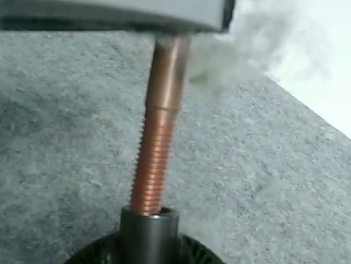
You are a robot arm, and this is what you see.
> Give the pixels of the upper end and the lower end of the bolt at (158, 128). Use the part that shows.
(174, 35) and (144, 216)
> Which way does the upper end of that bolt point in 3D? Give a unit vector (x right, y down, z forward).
[0.17, -0.98, -0.05]
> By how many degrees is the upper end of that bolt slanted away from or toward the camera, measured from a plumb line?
away from the camera by 35 degrees
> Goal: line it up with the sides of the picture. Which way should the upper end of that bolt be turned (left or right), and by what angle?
turn it left by 9 degrees
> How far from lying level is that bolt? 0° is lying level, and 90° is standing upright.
52 degrees
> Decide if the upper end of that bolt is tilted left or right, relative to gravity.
left
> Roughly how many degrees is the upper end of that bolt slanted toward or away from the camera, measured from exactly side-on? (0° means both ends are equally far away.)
toward the camera by 3 degrees
